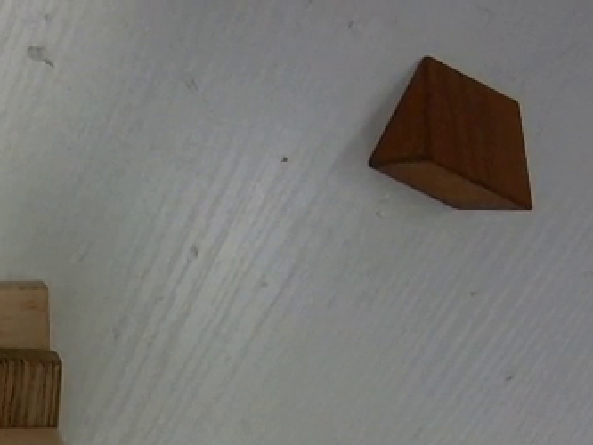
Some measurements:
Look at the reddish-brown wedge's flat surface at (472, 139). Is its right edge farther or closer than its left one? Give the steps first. Normal (right, down, forward): [0.47, -0.51, -0.72]
Result: farther
